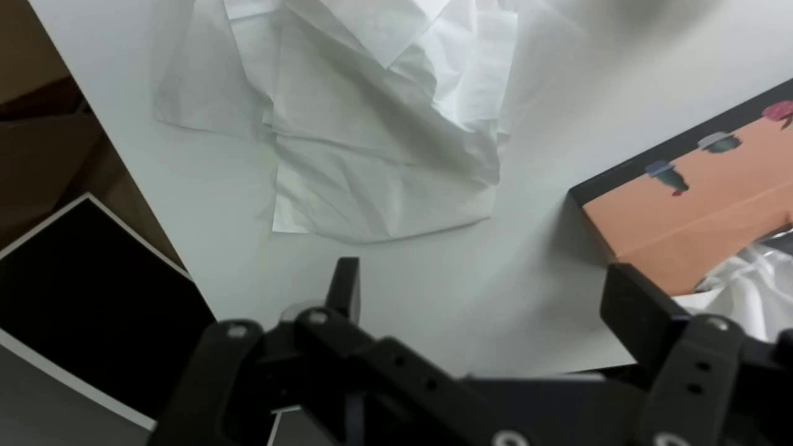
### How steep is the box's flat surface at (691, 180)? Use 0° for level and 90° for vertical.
89 degrees

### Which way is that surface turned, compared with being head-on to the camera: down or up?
up

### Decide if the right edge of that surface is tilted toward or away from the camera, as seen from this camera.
toward

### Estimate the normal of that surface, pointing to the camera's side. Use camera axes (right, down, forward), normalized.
[-0.54, -0.76, -0.38]

